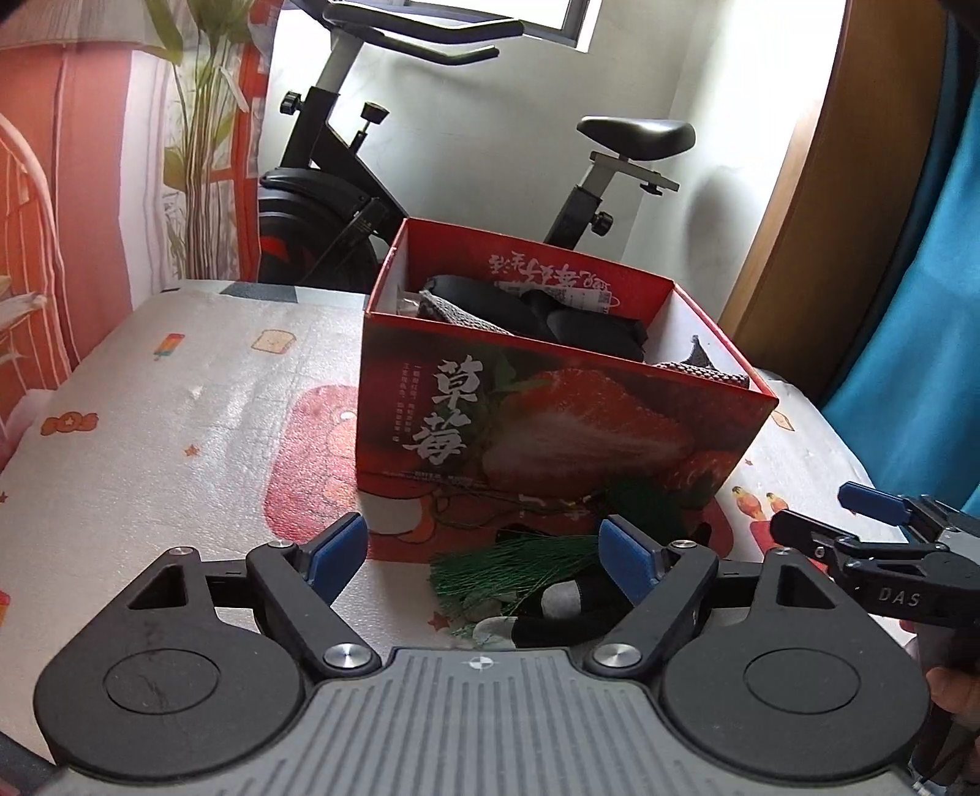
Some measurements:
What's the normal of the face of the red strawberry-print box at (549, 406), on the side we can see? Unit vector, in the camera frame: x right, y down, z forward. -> x=0.05, y=0.58, z=-0.81
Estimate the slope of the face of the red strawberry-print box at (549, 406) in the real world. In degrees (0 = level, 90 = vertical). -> 89°
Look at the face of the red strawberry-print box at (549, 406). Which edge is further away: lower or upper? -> the lower edge
